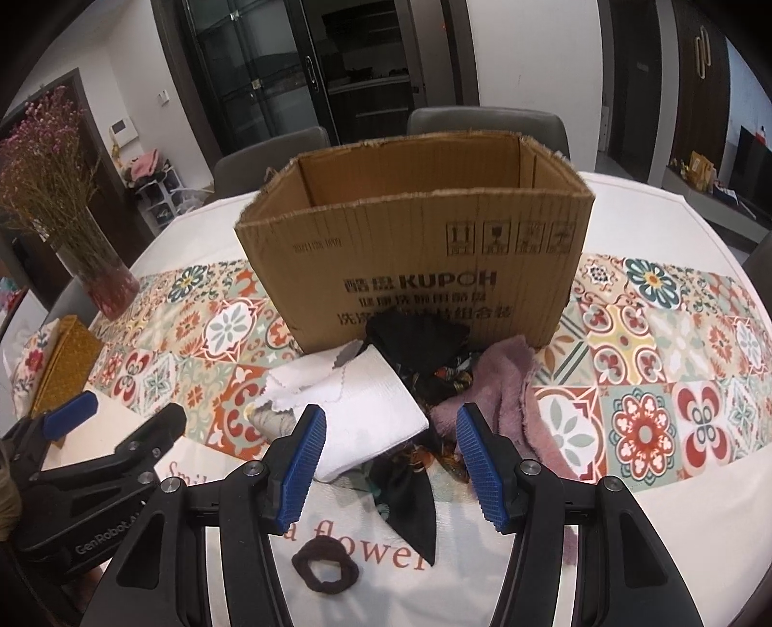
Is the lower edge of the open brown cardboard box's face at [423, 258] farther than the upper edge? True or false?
true

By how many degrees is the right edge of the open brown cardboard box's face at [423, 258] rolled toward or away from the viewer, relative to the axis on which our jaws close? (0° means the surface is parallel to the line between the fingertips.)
toward by 4°

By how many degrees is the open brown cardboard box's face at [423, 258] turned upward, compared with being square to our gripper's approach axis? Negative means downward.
-38

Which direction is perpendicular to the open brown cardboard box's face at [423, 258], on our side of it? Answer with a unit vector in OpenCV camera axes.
(-0.08, 0.75, -0.66)

